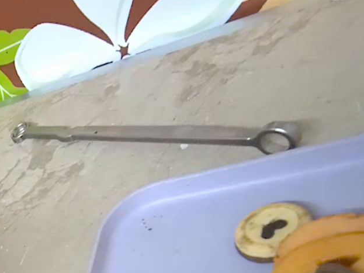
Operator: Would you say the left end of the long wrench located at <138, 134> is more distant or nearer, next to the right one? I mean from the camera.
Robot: more distant
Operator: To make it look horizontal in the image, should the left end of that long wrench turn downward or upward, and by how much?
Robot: turn it 1 degree down
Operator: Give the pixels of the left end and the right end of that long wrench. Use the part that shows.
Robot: <10, 132> and <301, 136>
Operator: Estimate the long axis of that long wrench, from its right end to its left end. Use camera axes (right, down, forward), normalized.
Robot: (-0.85, -0.12, 0.52)
